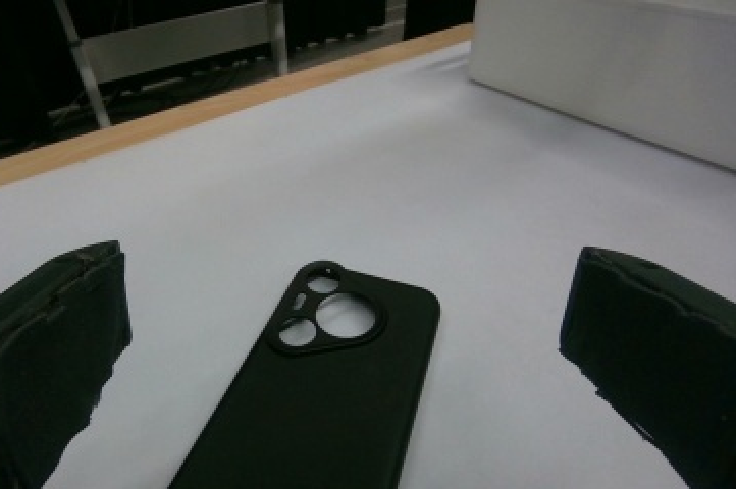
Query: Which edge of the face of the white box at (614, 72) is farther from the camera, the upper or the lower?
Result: Lower.
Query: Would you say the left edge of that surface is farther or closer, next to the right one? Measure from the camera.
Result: Farther.
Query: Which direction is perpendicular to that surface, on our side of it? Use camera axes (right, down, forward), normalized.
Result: [-0.75, 0.45, -0.49]
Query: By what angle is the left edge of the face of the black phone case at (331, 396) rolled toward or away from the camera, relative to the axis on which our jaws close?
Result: 2° away.
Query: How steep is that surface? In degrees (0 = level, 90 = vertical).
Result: 1°.
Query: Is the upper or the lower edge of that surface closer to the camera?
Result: Lower.
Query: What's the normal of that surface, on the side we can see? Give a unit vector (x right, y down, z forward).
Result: [0.06, -0.75, -0.66]
